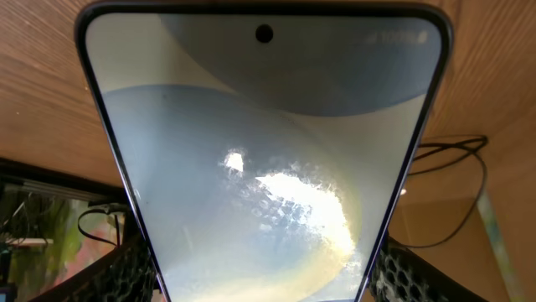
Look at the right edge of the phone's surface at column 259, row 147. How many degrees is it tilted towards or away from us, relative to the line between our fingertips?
0 deg

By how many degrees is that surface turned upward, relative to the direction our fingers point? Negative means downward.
-4

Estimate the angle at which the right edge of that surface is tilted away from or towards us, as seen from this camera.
towards us by 3 deg

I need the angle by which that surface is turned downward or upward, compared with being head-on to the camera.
downward by 29 deg

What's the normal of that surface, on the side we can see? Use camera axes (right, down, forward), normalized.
x=-0.01, y=0.50, z=-0.87

